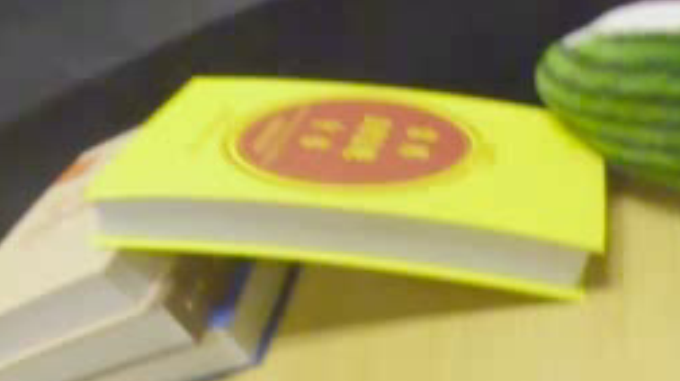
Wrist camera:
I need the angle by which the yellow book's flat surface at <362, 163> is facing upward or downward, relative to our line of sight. upward by 60 deg
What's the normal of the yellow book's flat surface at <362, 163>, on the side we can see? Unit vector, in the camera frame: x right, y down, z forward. [0.05, -0.85, -0.53]
